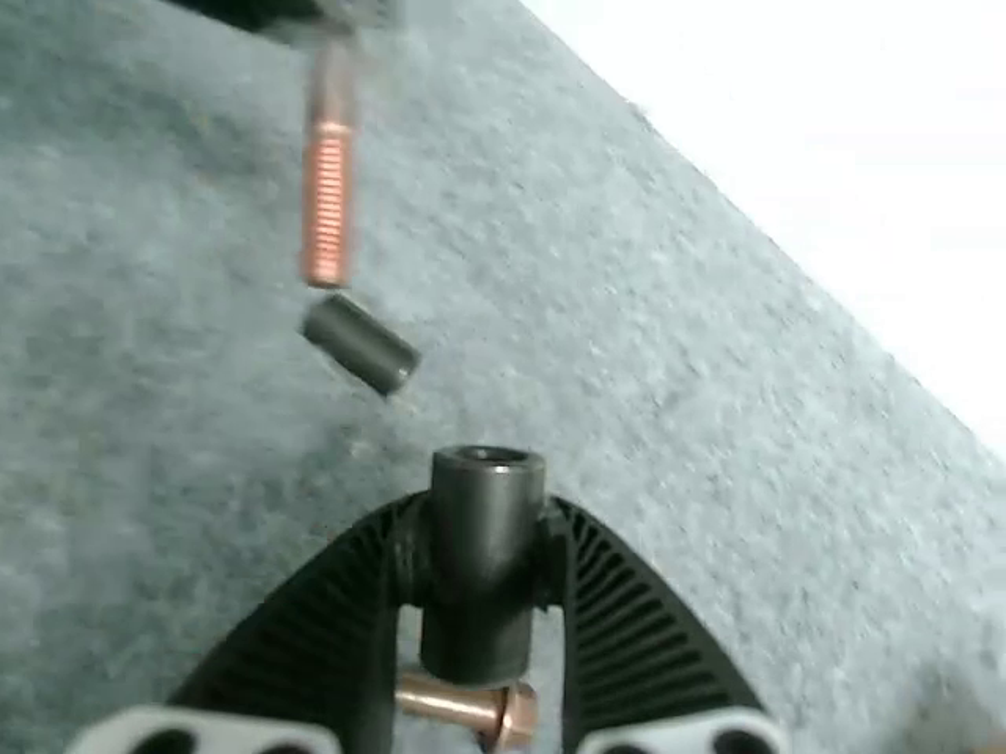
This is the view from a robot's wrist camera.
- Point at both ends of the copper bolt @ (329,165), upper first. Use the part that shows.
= (333,31) and (325,287)
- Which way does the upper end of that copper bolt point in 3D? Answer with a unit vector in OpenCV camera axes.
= (0.01, -1.00, 0.10)
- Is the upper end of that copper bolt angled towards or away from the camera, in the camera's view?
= away
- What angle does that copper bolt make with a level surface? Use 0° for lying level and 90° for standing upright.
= 31°
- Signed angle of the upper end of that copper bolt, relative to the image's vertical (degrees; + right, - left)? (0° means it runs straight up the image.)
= 2
